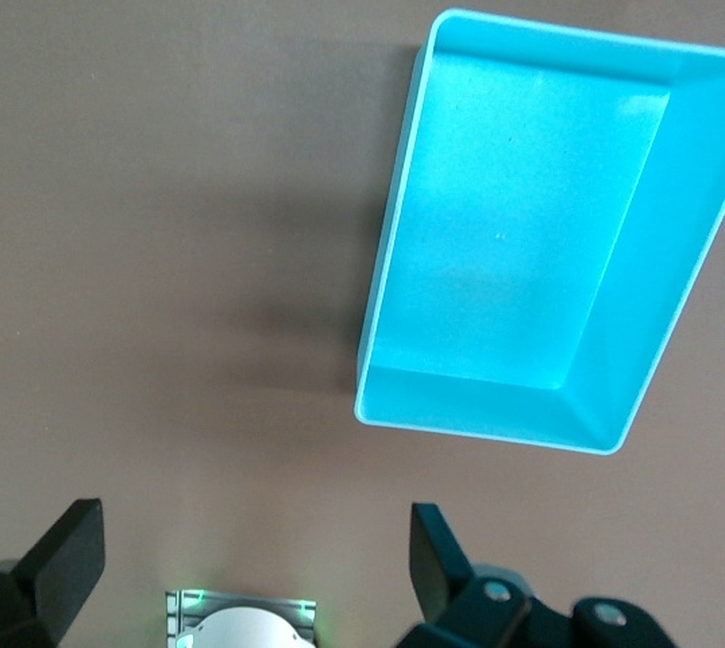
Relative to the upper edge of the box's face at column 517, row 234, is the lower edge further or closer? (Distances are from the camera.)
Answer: further
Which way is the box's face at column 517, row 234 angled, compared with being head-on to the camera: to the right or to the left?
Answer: right
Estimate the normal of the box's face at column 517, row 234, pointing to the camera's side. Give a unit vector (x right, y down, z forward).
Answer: (0.09, 0.36, -0.93)
